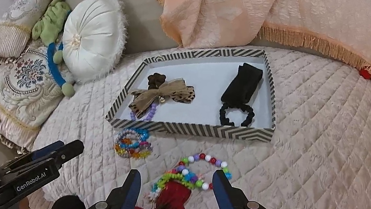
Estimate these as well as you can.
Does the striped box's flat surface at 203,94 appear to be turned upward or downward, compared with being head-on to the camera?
up
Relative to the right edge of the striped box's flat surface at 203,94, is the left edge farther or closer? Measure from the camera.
farther
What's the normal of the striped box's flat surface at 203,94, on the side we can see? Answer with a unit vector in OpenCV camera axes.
[-0.27, -0.67, -0.69]
